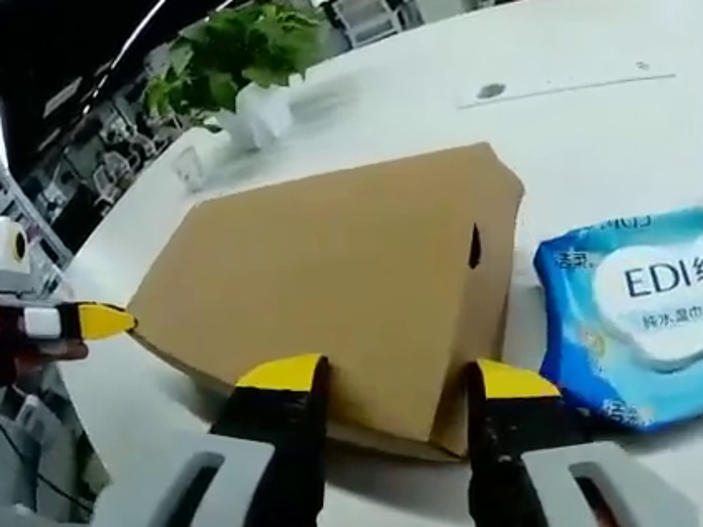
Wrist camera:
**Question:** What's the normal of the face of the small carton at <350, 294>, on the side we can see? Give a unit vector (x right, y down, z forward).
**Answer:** (-0.49, -0.54, -0.68)

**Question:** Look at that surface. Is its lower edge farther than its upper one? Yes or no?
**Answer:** No.

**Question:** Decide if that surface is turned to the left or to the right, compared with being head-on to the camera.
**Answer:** To the left.

